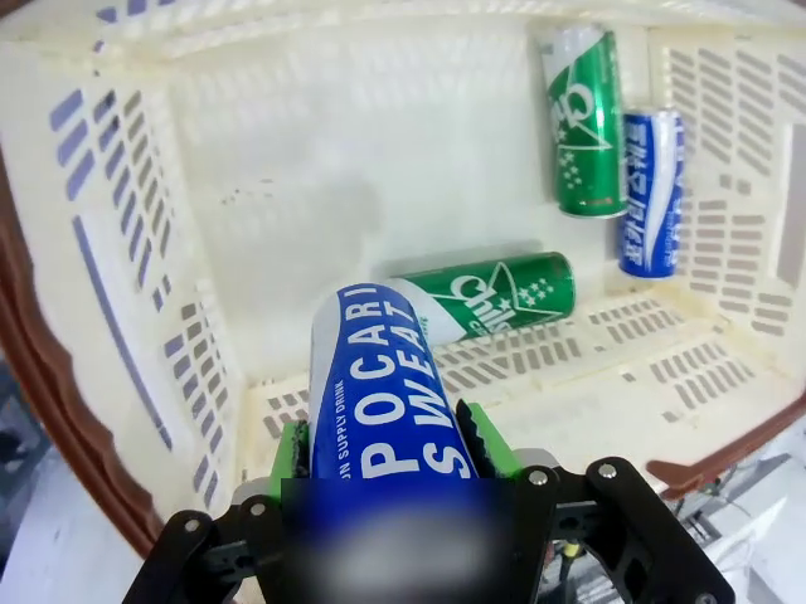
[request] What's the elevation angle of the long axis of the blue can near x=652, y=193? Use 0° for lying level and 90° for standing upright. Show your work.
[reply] Ends: lower x=644, y=278; upper x=655, y=108
Axis, upper to lower (right, down, forward): x=0.12, y=0.88, z=0.46
Up: x=0.23, y=0.41, z=-0.88
Result: 1°
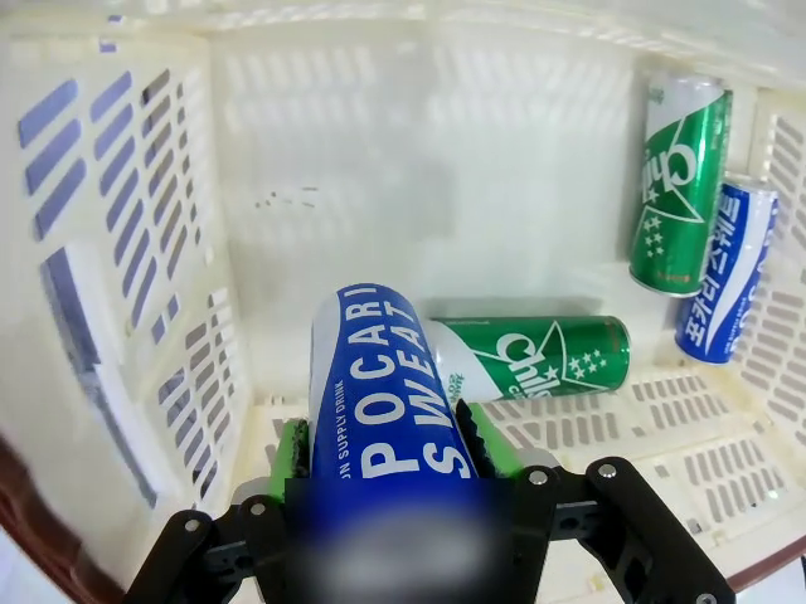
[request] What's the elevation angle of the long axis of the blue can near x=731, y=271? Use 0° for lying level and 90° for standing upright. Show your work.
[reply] Ends: upper x=756, y=180; lower x=698, y=360
Axis, lower to upper (right, down, forward): x=0.01, y=-0.86, z=-0.50
Up: x=0.10, y=0.47, z=-0.88
Result: 2°
